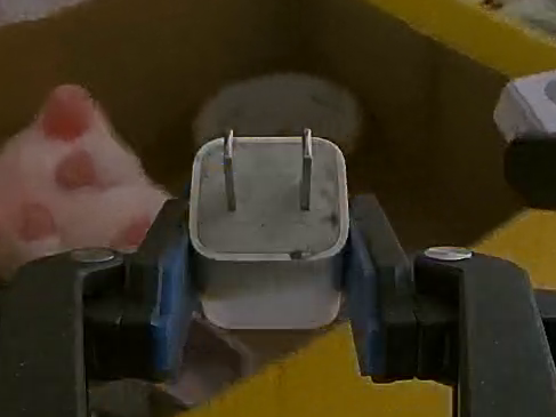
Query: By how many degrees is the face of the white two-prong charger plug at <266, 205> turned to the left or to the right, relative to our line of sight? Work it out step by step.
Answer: Normal (right, down, forward): [0.03, -0.57, -0.82]
Result: To the right by 1°
